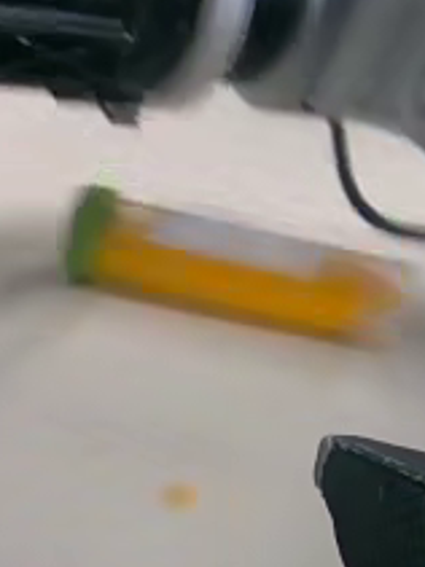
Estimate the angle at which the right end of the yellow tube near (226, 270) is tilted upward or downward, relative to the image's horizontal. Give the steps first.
Ends: right (398, 311); left (67, 233)
Result: 13° down
